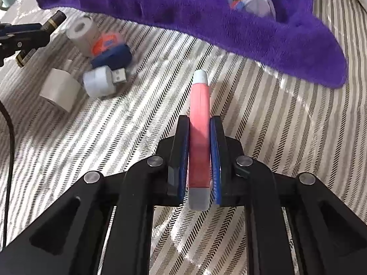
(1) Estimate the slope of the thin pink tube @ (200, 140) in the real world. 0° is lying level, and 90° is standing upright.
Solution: 4°.
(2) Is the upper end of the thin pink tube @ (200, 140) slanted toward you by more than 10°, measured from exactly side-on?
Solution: No.
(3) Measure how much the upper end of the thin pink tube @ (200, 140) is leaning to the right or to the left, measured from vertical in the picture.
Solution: 0°.
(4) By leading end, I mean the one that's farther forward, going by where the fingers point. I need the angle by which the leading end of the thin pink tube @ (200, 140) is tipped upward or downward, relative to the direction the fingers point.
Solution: Up by 39°.
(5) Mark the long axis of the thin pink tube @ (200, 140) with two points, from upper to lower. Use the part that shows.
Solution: (200, 69) and (199, 210)
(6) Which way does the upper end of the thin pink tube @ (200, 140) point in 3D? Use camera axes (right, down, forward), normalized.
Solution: (0.04, -0.96, 0.29)
